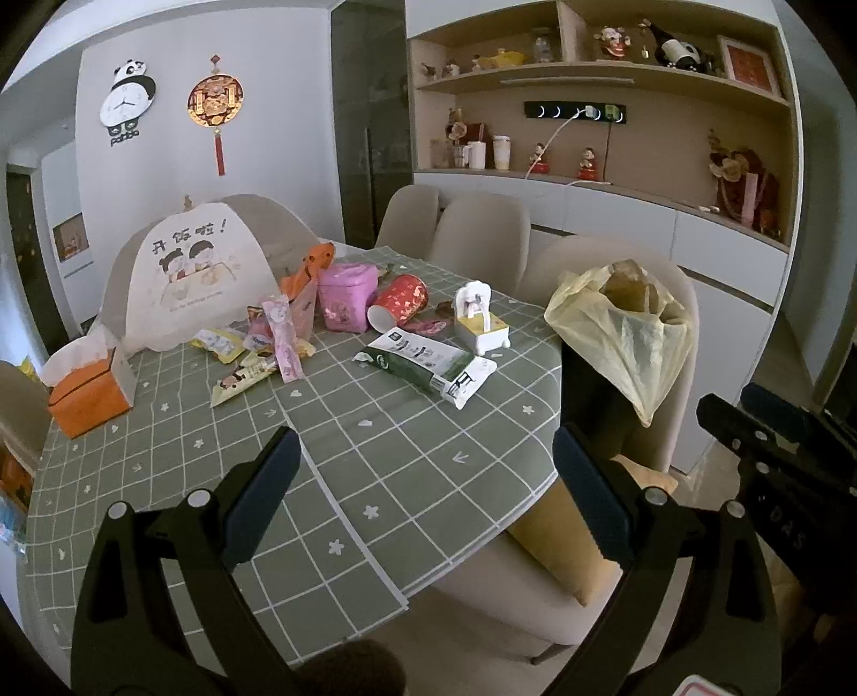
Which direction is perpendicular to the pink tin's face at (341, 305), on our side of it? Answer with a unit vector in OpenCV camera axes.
[-0.21, 0.59, -0.78]
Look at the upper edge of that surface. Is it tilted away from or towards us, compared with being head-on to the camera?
towards us
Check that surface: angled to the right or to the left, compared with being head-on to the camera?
to the left
